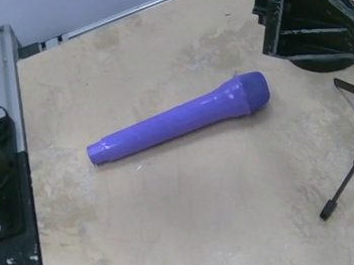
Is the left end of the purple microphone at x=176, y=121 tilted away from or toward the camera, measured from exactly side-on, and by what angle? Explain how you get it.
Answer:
Ends: left x=89, y=157; right x=266, y=84
Axis, right to left (right, down, forward): x=-0.93, y=0.37, z=0.08
Result: Away by 4 degrees
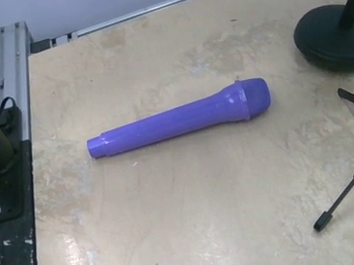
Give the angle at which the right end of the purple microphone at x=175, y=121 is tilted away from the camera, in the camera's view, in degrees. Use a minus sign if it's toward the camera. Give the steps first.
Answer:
Ends: right x=269, y=91; left x=88, y=150
Axis, left to right (right, down, forward): x=0.96, y=-0.29, z=-0.06
Result: -3
